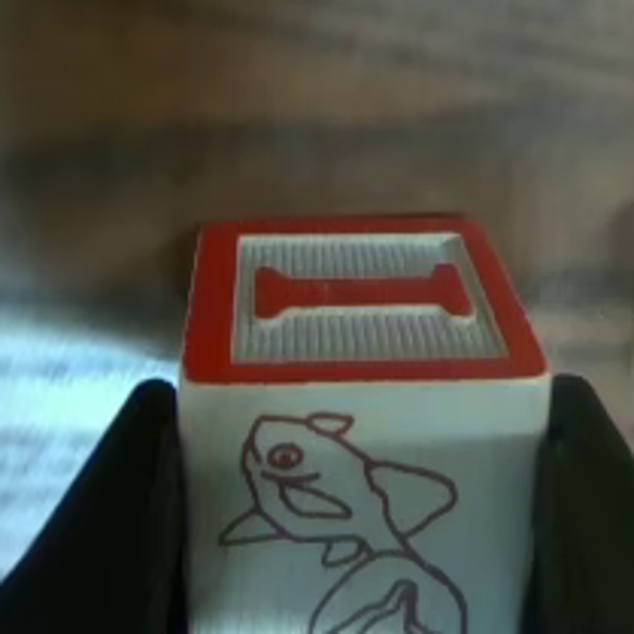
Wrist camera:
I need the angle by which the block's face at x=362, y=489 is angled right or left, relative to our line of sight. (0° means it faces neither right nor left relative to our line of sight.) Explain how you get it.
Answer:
Normal (right, down, forward): x=0.03, y=0.45, z=-0.89
Result: Right by 5 deg
